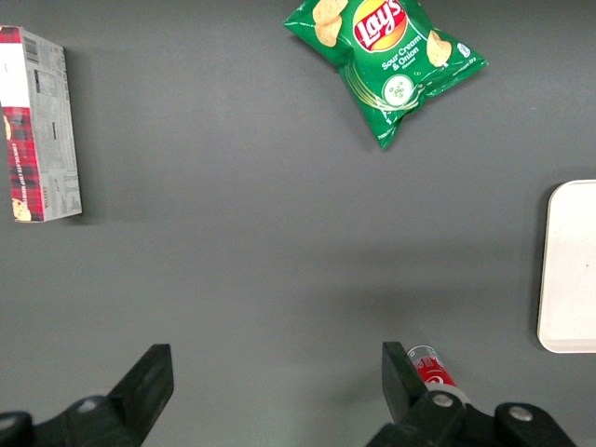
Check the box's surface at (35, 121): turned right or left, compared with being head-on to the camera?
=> Right.
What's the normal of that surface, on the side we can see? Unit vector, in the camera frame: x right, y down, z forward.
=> (1.00, 0.01, -0.02)
